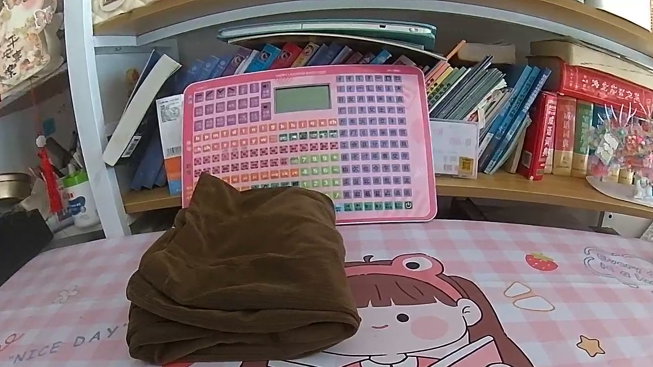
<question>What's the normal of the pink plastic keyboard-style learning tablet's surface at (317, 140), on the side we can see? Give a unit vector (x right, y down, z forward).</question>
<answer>(0.00, -0.19, -0.98)</answer>
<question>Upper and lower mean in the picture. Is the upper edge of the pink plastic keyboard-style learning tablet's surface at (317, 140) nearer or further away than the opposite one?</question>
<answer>further away</answer>
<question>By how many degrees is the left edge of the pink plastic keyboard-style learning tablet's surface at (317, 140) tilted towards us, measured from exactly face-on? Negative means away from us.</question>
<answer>-2</answer>
